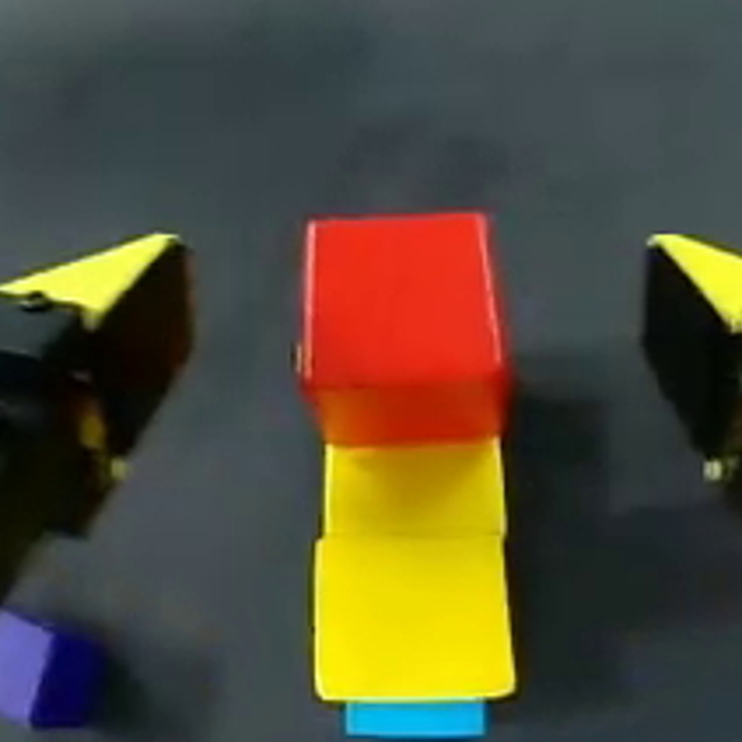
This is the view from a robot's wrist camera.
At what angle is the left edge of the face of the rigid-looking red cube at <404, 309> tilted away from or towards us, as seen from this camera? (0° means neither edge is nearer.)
5° away

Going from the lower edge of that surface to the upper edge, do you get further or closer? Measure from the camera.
further

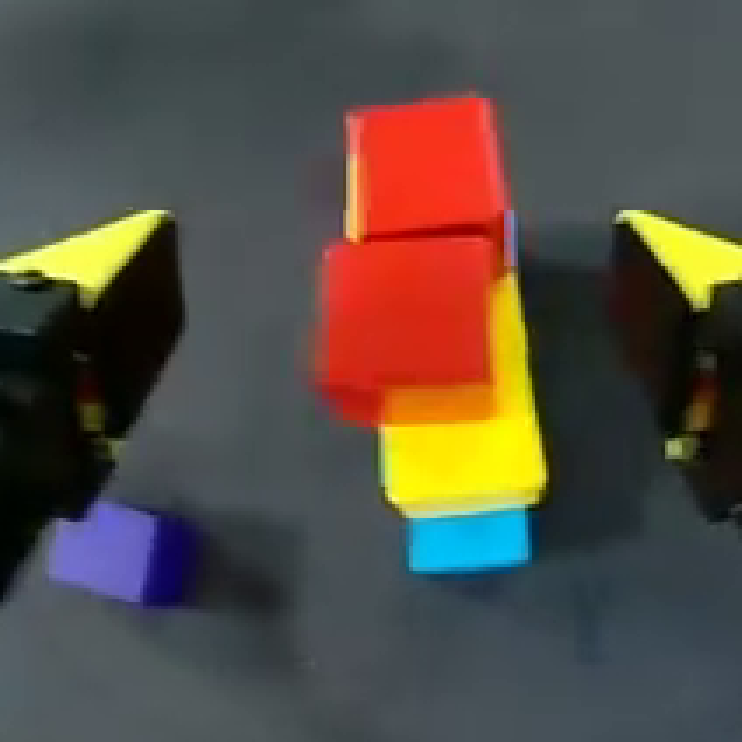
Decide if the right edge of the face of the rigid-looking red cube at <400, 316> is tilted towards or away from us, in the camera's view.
towards

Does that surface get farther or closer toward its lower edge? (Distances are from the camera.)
closer

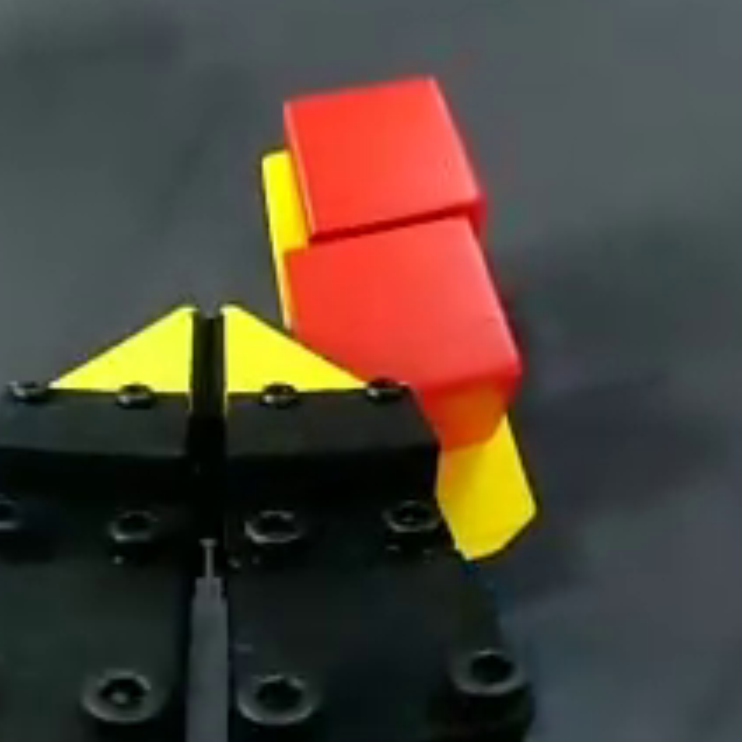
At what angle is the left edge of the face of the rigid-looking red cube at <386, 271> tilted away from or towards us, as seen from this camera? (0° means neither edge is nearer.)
5° away

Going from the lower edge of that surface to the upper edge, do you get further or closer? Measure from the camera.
further

